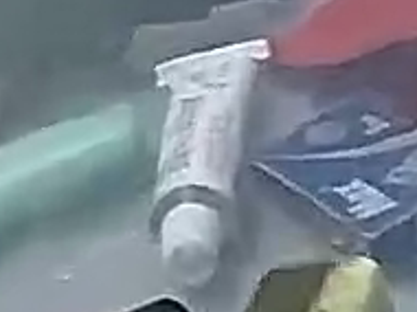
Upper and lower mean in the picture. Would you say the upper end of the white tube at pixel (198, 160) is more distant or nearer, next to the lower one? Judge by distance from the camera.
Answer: nearer
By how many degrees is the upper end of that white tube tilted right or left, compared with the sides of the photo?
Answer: right by 7°
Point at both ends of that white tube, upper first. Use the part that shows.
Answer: (215, 34) and (184, 286)
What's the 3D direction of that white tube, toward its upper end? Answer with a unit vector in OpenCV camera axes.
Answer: [0.09, -0.77, -0.63]
